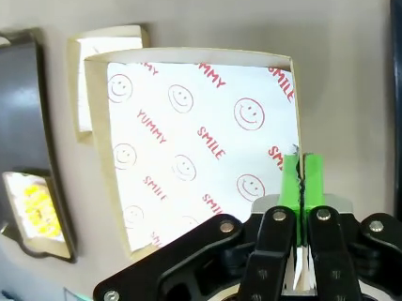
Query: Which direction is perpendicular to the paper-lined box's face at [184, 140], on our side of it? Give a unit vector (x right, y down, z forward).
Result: [-0.43, 0.34, -0.84]
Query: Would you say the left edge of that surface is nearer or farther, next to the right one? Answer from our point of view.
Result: farther
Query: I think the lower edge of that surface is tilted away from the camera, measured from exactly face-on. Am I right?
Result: yes
